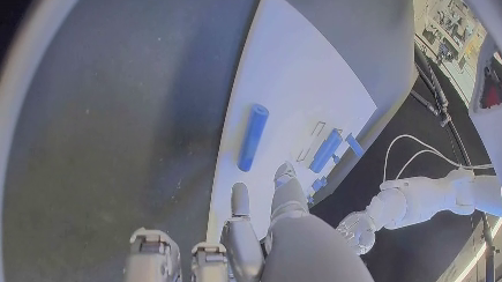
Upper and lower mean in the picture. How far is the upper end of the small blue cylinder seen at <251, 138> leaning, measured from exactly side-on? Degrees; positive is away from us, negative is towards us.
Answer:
-31
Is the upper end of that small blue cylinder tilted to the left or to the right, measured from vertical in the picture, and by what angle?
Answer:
17 degrees to the right
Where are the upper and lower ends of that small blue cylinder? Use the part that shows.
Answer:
<261, 105> and <242, 170>
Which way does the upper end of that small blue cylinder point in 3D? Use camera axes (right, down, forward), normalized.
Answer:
x=0.29, y=-0.81, z=-0.51
